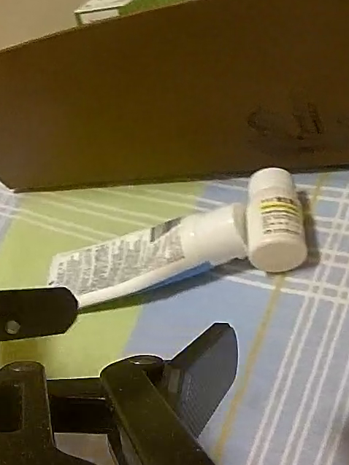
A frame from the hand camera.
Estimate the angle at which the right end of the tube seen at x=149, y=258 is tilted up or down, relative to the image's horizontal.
Up by 18°

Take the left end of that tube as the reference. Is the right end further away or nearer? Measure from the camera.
Nearer

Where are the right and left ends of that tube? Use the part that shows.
x=249, y=226 and x=49, y=290

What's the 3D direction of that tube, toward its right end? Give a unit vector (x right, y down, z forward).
(0.79, -0.26, -0.56)

